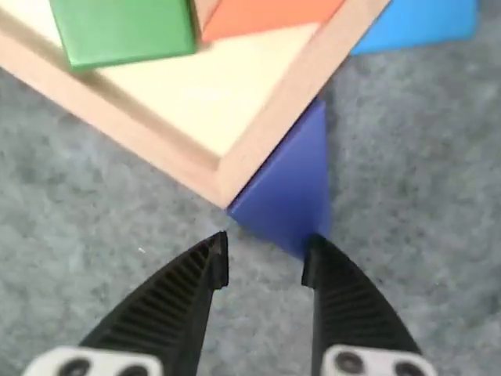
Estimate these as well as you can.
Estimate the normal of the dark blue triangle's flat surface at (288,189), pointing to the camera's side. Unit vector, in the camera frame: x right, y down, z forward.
(-0.02, 0.41, -0.91)
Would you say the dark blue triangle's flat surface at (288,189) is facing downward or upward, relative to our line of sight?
Down
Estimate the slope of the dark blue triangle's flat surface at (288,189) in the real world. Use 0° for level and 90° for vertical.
1°
